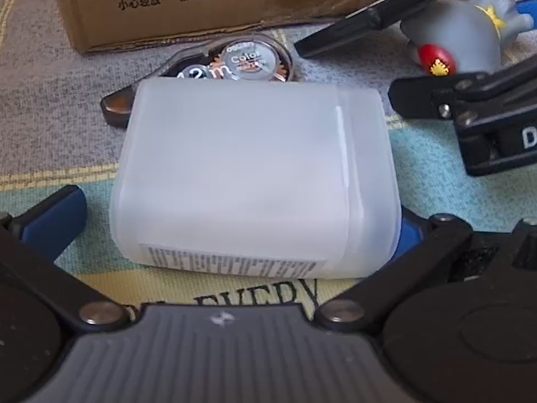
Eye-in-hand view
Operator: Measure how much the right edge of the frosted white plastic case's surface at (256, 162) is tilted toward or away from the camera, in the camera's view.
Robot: 4 degrees away from the camera
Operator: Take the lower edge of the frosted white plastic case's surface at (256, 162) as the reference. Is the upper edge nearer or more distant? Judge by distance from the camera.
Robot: more distant
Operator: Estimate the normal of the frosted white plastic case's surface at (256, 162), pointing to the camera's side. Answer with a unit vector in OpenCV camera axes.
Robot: [0.08, -0.41, -0.91]
